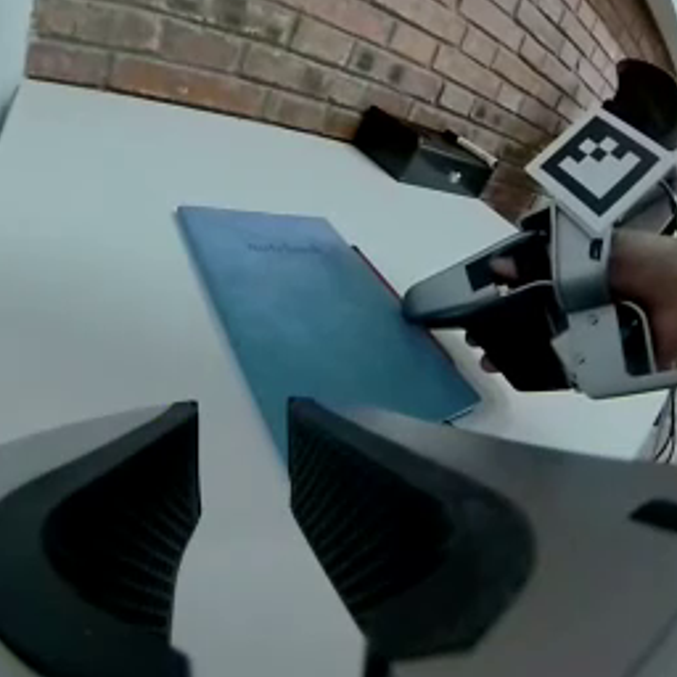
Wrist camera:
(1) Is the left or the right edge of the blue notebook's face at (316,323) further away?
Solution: the right edge
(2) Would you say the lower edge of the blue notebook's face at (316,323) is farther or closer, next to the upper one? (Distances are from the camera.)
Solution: closer
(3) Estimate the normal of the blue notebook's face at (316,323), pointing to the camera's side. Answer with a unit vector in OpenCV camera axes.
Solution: [0.45, -0.62, -0.64]
